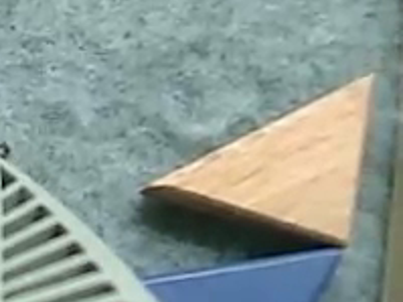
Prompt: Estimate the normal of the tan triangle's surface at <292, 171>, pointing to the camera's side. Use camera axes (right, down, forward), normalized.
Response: (0.31, -0.30, -0.90)

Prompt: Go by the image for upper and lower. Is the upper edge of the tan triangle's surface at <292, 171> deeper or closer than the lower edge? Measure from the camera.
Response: deeper

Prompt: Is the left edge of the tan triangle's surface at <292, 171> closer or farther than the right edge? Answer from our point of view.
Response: closer

